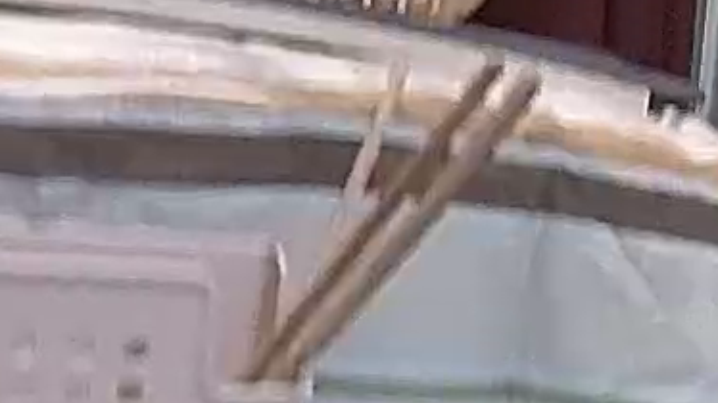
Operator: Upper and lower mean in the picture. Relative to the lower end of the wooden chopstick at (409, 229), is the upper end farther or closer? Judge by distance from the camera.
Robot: closer
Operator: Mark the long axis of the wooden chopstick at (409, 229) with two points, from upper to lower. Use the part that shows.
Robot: (536, 75) and (278, 381)
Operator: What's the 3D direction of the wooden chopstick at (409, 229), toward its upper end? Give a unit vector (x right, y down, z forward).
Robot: x=0.62, y=-0.75, z=-0.24
